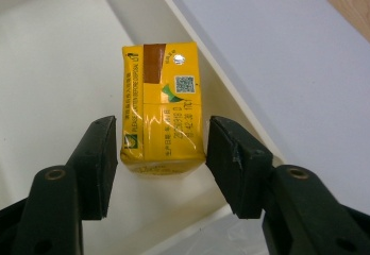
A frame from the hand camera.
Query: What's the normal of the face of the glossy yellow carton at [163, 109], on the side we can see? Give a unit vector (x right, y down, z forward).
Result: (0.10, -0.19, -0.98)
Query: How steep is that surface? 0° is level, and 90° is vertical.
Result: 6°.
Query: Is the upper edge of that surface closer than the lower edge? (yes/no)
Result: No.
